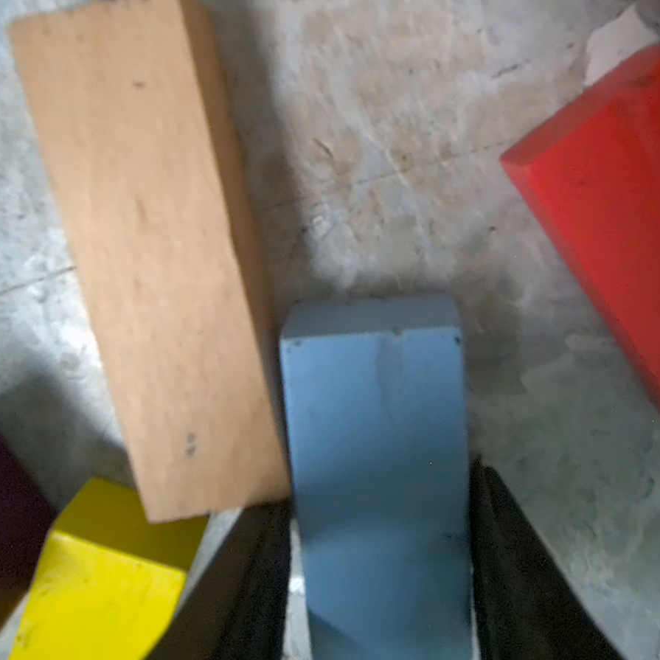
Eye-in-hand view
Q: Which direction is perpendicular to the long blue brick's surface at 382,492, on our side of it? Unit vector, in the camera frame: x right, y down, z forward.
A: (-0.07, 0.39, -0.92)
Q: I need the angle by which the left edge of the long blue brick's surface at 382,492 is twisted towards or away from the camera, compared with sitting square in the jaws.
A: 1° towards
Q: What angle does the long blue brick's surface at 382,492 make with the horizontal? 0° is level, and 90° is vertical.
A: 1°
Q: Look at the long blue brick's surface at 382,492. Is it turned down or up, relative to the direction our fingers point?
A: up
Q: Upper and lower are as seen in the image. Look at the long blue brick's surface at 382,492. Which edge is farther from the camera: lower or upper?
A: lower
